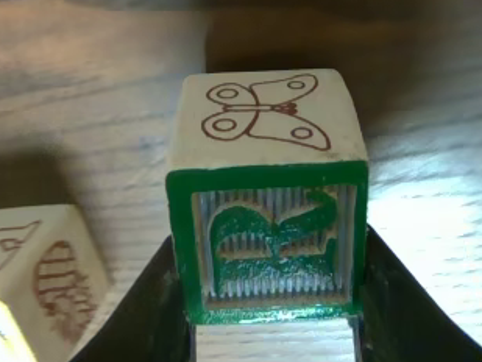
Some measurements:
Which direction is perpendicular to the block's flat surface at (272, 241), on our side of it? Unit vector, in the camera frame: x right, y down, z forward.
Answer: (-0.03, 0.44, -0.90)
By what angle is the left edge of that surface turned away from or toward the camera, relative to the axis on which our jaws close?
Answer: 1° toward.
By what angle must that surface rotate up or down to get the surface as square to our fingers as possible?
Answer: Turn it 8° down.
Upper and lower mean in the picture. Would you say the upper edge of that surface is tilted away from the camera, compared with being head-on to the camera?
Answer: No.
